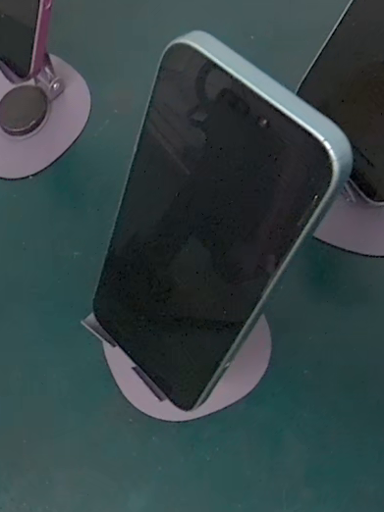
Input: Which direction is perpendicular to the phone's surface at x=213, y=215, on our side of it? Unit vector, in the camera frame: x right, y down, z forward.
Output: x=-0.64, y=0.42, z=-0.64
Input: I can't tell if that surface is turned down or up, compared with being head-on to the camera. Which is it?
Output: Down.
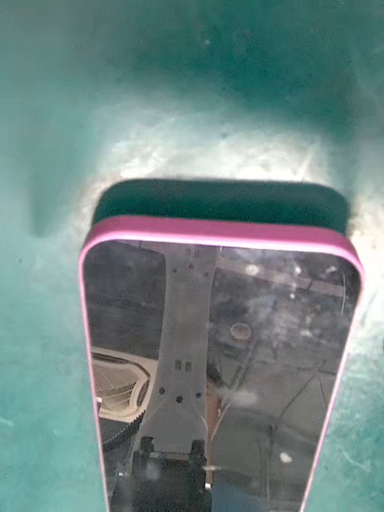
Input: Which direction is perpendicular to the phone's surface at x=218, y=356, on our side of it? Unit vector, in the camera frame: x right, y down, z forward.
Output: x=-0.05, y=0.67, z=-0.74
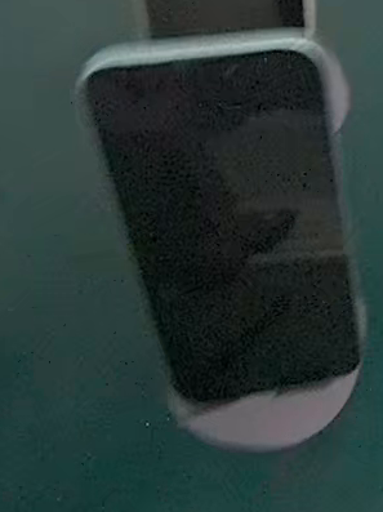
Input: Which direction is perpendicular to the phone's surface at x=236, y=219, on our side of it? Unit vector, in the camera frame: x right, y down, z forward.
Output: x=-0.05, y=0.65, z=-0.76
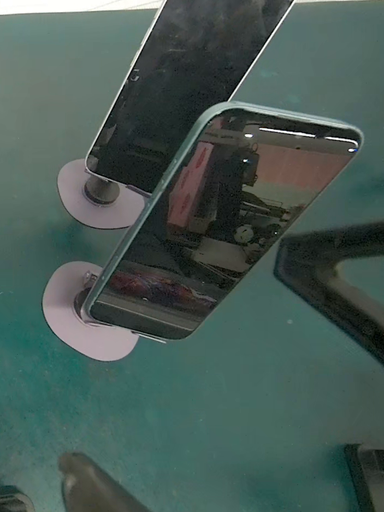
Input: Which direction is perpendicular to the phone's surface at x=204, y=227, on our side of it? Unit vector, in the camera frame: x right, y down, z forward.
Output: x=0.28, y=0.55, z=-0.78
